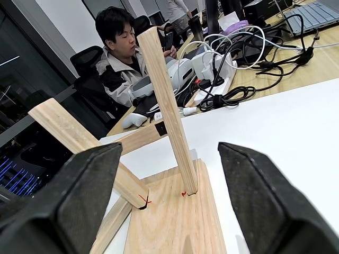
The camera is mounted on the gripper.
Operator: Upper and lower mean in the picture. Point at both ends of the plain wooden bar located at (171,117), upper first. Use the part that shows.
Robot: (145,30) and (194,193)
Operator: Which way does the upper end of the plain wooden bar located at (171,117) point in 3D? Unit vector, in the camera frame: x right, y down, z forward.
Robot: x=-0.28, y=-0.90, z=-0.34
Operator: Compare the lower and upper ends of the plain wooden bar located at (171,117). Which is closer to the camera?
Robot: The upper end.
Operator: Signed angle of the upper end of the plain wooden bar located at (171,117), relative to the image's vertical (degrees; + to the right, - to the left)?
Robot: -17
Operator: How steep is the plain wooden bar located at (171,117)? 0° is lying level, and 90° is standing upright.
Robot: 74°.
